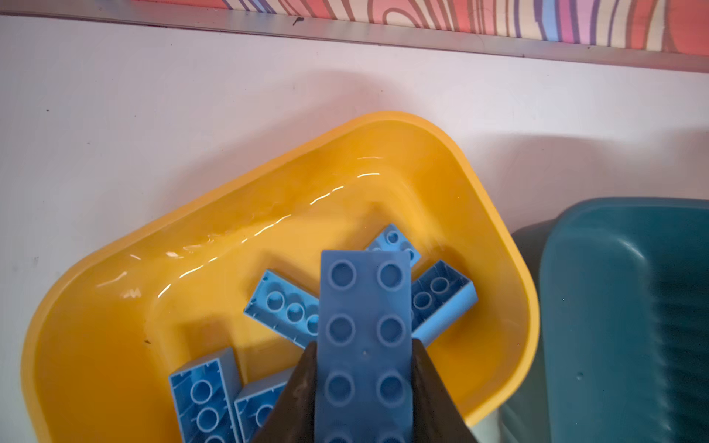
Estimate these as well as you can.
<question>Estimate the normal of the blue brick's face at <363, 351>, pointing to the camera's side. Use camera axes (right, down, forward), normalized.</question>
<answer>[-0.02, -0.15, -0.99]</answer>
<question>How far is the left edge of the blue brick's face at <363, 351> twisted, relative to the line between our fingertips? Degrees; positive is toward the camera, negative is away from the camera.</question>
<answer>-1</answer>
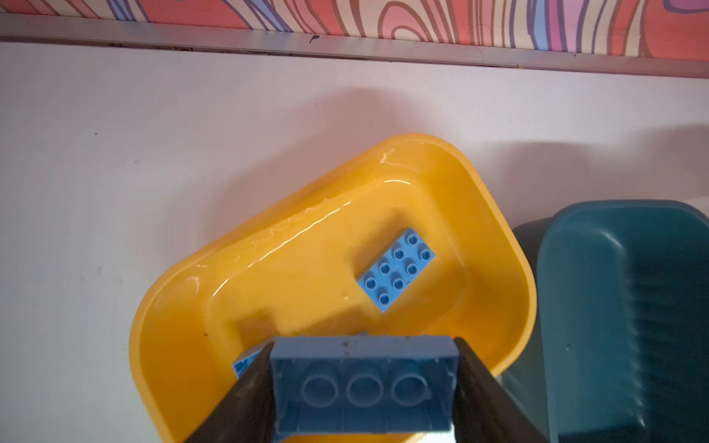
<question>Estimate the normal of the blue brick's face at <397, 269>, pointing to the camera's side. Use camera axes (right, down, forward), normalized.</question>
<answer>[0.09, -0.06, -0.99]</answer>
